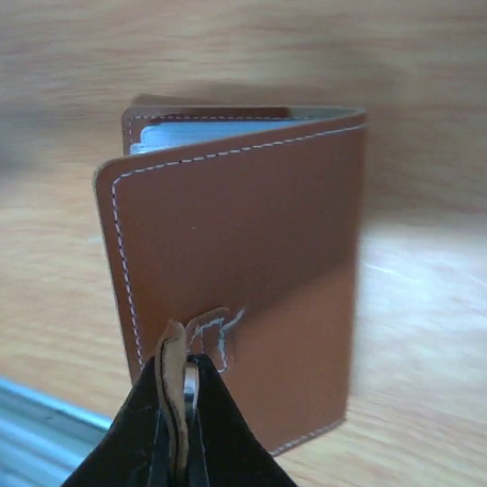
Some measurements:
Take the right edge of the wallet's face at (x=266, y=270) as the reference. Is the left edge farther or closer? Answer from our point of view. Closer
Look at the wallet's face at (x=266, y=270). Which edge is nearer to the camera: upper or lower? Upper
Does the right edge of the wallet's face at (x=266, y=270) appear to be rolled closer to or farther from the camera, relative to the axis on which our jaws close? Farther
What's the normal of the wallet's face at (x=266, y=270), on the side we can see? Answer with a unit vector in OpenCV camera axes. [0.58, 0.25, -0.78]
